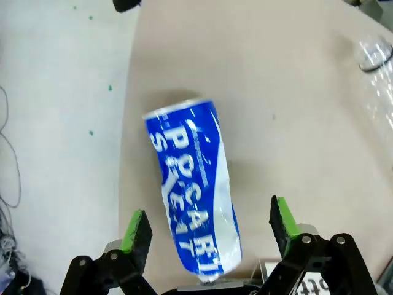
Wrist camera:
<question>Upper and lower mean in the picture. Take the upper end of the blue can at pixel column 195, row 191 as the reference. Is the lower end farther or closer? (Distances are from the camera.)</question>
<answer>Farther</answer>
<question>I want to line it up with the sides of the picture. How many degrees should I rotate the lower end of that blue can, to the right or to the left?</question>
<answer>Turn it left by 11 degrees</answer>
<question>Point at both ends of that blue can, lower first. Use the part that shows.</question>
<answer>column 213, row 280 and column 178, row 102</answer>
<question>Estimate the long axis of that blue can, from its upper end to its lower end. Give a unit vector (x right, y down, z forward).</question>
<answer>x=0.18, y=0.98, z=0.13</answer>
